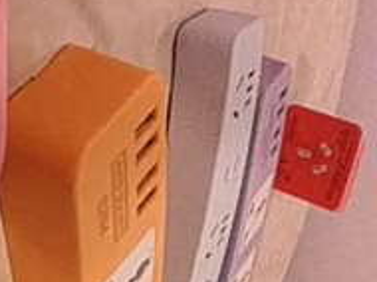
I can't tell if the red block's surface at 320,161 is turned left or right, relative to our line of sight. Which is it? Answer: left
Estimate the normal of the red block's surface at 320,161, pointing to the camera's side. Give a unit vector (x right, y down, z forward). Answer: [-0.33, -0.07, -0.94]
